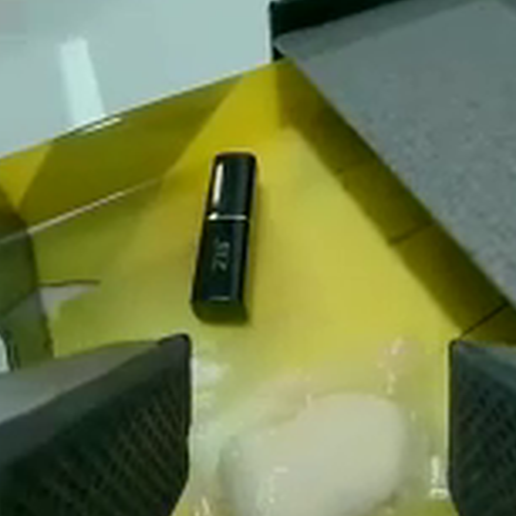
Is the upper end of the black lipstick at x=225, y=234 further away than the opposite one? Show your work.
Ends: upper x=236, y=151; lower x=216, y=320
Axis, lower to upper (right, down, forward): [0.05, -0.86, 0.51]
Result: Yes
